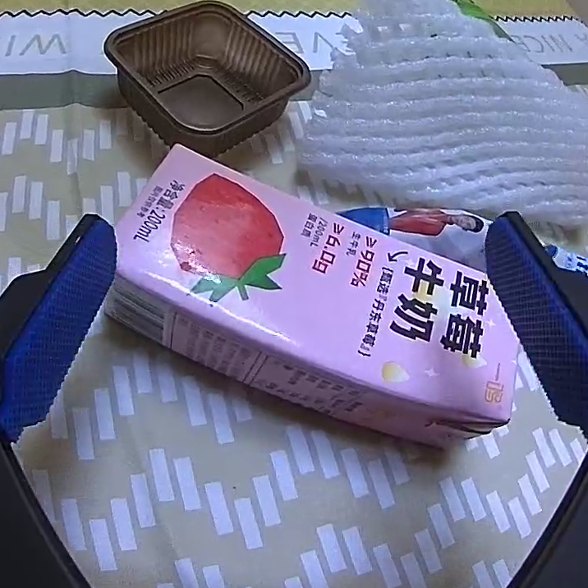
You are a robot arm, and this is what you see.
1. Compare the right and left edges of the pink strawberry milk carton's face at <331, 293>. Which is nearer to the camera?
The left edge
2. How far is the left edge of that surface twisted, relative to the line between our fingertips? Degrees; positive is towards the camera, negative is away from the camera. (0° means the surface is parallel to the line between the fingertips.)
12
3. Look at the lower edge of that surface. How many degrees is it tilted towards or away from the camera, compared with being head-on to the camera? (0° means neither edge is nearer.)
25 deg towards the camera
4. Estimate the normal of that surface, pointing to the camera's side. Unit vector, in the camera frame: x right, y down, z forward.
[0.22, -0.40, -0.89]
